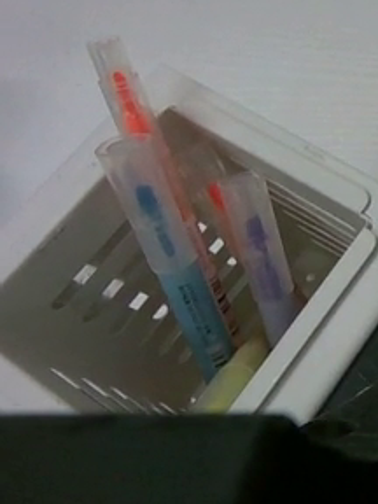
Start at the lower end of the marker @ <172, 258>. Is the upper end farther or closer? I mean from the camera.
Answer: closer
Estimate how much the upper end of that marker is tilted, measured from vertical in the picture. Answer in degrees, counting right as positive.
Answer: -24
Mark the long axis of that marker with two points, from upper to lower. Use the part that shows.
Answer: <119, 138> and <223, 373>
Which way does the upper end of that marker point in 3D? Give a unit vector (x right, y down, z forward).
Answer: (-0.34, -0.86, -0.38)
